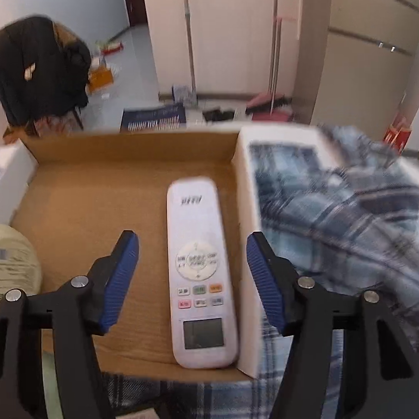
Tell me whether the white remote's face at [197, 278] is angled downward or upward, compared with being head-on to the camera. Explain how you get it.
Normal (right, down, forward): x=-0.03, y=-0.51, z=-0.86
Result: upward
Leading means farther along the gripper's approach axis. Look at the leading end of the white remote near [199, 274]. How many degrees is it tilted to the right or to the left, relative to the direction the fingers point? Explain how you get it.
Ends: upper [193, 177]; lower [205, 369]
Axis, lower to upper (right, down, forward): x=-0.09, y=-0.86, z=0.51
Fingers: x=-0.08, y=-0.39, z=0.92
Result: to the left by 3 deg
